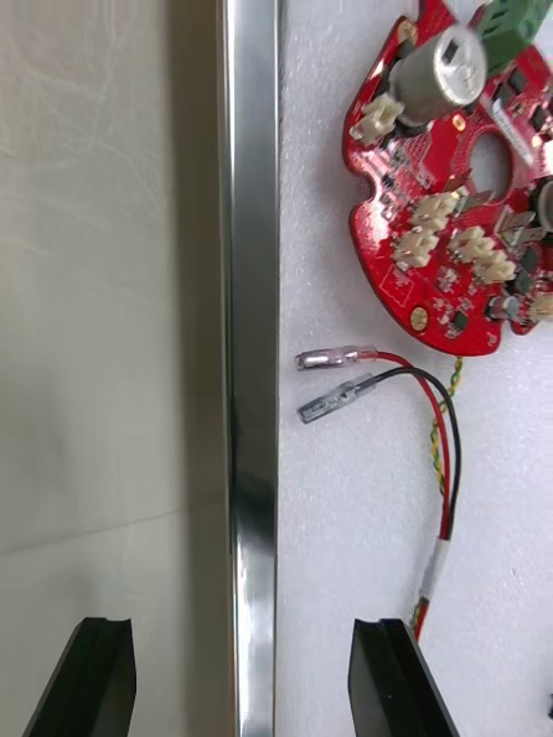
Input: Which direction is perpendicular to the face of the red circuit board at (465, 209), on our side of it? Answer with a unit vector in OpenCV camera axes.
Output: x=0.46, y=0.08, z=-0.88
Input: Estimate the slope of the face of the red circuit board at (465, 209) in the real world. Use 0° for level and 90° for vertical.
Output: 7 deg.
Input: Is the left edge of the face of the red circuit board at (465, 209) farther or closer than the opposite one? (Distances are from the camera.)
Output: Closer.
